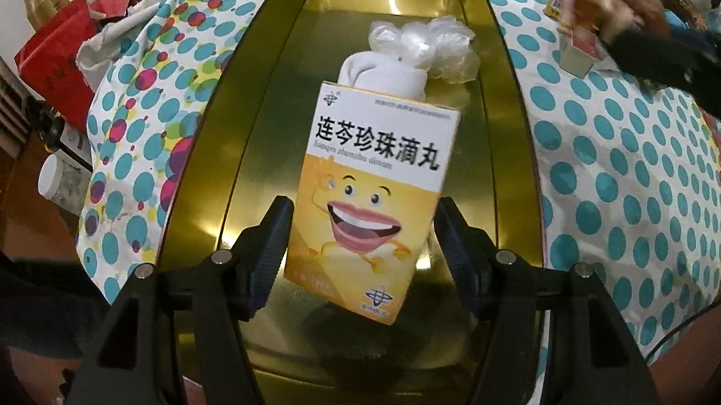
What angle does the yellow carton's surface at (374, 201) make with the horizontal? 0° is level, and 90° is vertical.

35 degrees

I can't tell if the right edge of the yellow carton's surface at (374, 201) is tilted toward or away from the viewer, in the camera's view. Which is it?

toward

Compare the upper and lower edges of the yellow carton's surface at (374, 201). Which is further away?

lower

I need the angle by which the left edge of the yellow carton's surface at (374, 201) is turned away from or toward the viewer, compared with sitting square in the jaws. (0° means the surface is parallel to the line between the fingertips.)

23 degrees away

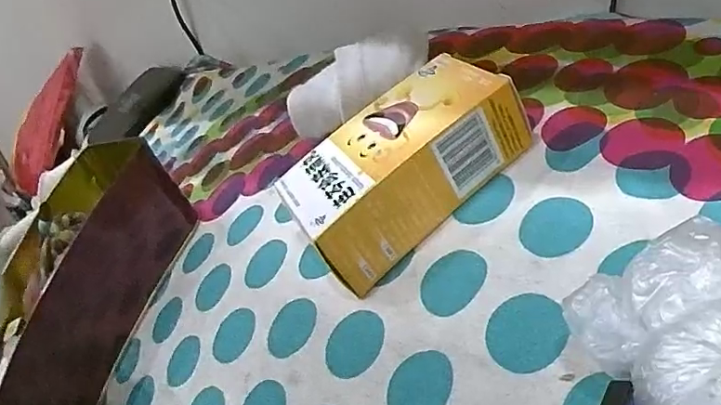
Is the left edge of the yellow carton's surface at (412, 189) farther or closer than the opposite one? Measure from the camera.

closer

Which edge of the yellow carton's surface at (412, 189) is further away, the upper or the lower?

lower

